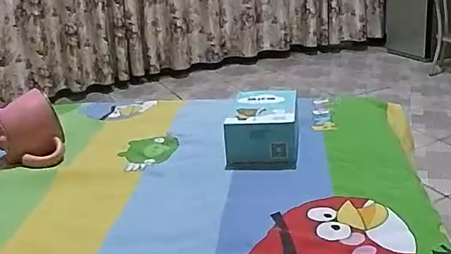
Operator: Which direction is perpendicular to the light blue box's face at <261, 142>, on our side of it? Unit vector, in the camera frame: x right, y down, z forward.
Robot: x=-0.17, y=0.29, z=-0.94
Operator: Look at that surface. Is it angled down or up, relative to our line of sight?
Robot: down
